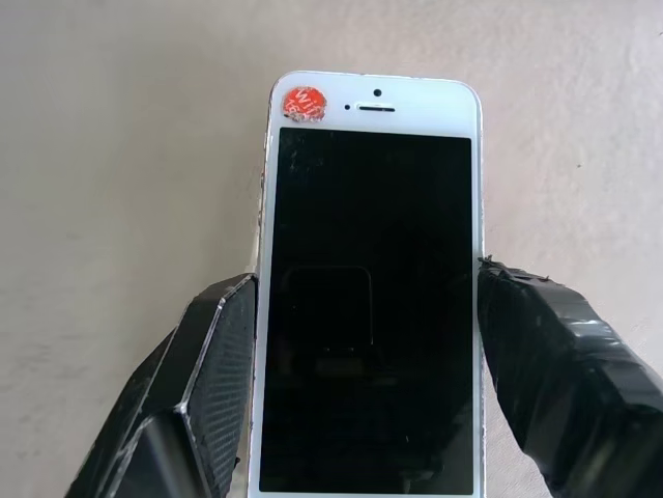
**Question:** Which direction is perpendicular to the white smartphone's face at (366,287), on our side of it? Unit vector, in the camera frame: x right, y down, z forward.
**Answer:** [0.02, -0.20, -0.98]

